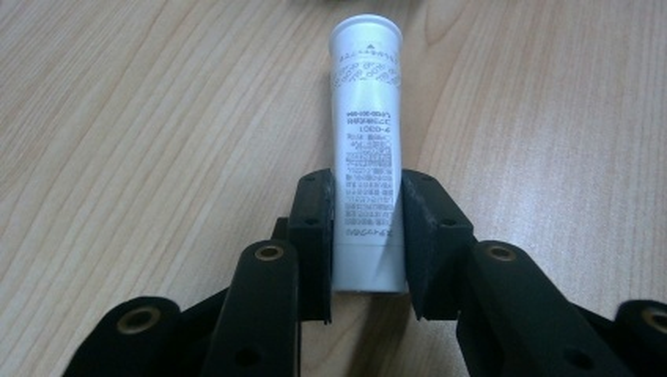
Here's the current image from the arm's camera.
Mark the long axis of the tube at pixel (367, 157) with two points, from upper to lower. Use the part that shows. (364, 14) and (369, 292)
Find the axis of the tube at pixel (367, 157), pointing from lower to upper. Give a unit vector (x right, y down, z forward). (0.00, -0.98, 0.21)
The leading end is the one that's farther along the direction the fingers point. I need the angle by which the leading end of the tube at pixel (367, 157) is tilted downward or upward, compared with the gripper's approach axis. 60° up
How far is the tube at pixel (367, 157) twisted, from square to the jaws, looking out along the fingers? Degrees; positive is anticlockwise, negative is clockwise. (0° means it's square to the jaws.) 0
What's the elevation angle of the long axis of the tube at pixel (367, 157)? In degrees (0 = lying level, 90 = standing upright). 11°
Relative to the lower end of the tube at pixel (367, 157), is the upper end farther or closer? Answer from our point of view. Farther
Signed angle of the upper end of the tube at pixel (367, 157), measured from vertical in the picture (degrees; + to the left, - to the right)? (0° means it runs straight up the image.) 1
